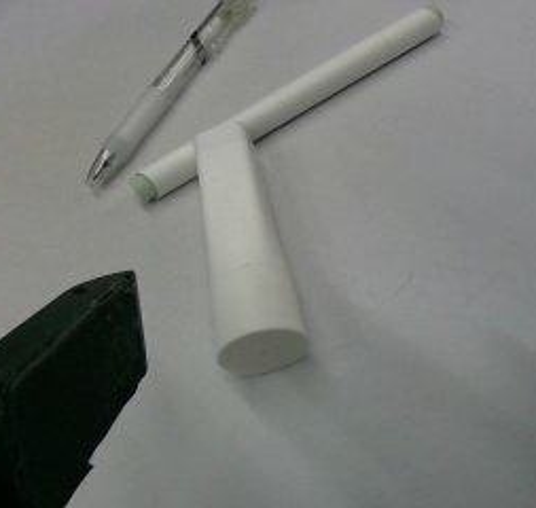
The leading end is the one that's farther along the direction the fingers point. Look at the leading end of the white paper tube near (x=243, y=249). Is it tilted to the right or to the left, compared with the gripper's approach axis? left
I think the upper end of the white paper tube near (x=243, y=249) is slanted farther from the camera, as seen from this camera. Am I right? yes
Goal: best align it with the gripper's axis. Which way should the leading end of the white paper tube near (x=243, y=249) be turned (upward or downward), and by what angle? turn it down by 34 degrees
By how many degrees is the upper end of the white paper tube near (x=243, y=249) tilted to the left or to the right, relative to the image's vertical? left by 11 degrees
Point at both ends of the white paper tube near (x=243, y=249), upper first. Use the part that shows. (x=220, y=124) and (x=267, y=371)
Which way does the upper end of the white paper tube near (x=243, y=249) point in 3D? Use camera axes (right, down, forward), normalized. (-0.18, -0.77, 0.62)
